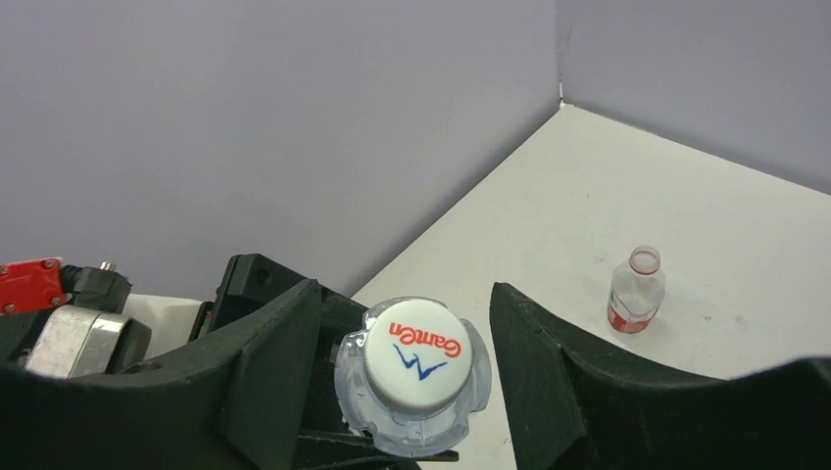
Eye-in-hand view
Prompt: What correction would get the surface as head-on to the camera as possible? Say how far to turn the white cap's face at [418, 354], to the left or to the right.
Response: Turn it 4 degrees to the left.

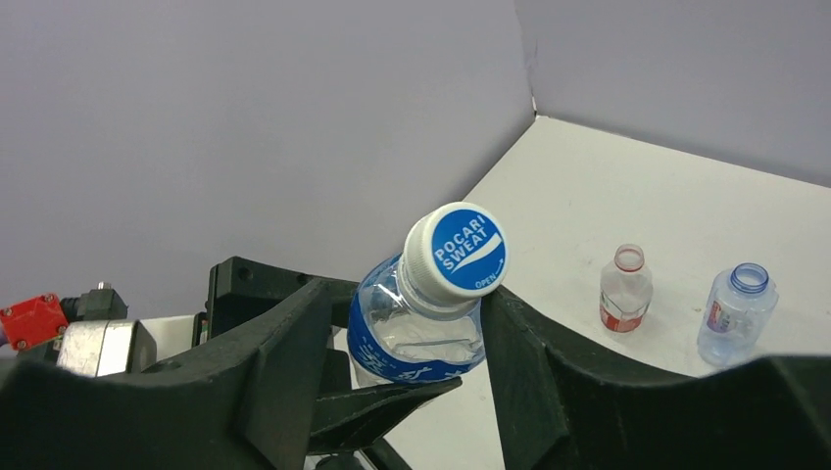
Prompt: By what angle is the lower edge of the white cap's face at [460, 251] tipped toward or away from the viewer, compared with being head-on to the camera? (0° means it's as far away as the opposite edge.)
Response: 14 degrees toward the viewer.

